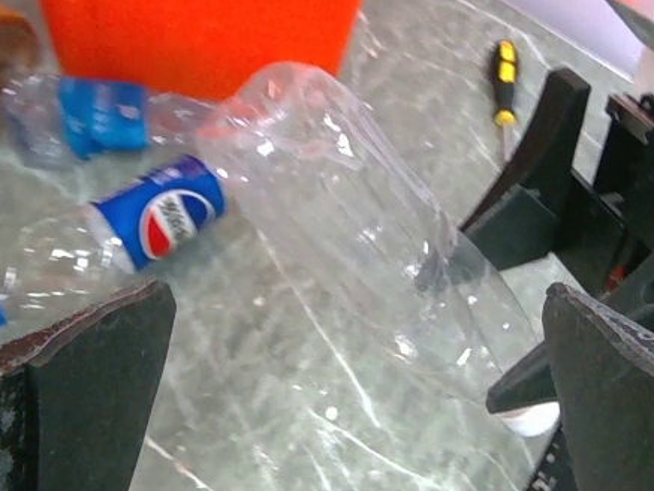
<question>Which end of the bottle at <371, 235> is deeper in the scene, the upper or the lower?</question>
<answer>the lower end</answer>
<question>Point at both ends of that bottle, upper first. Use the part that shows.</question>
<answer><237, 90> and <506, 380></answer>
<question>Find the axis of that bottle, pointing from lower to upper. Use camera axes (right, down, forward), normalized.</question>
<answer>x=-0.63, y=-0.64, z=-0.43</answer>
